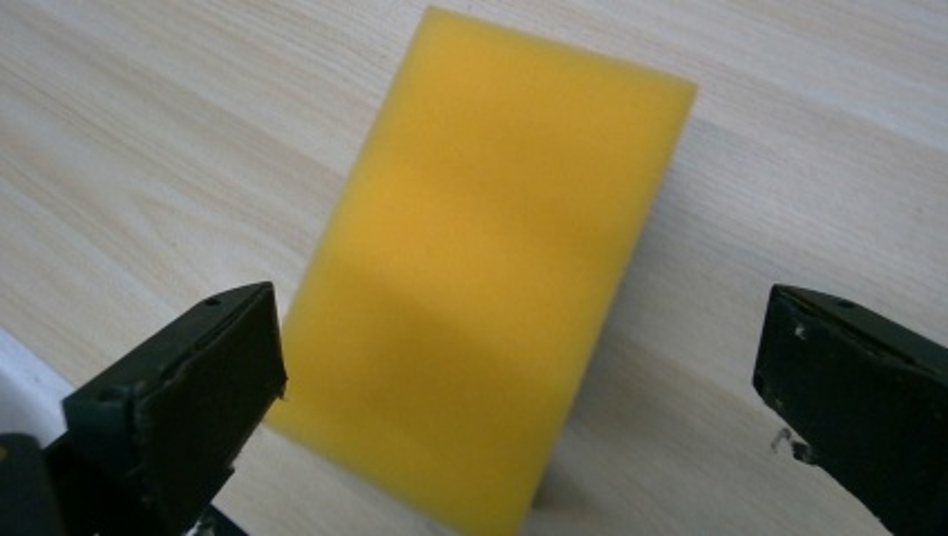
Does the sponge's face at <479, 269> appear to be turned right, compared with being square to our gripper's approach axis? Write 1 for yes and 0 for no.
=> 0
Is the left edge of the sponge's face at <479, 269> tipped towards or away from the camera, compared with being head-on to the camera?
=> Away
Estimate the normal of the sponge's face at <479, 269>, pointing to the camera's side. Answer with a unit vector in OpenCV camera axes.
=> [-0.21, -0.12, -0.97]
